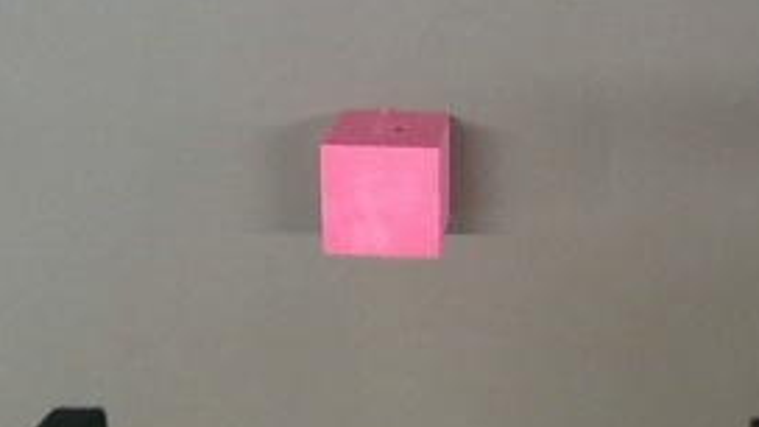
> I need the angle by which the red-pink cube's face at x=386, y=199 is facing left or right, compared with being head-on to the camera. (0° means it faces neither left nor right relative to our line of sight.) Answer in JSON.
{"direction": "left", "degrees": 10}
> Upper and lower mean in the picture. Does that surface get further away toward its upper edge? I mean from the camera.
nope
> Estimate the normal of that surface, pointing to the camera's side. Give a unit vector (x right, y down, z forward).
[-0.16, 0.37, -0.91]
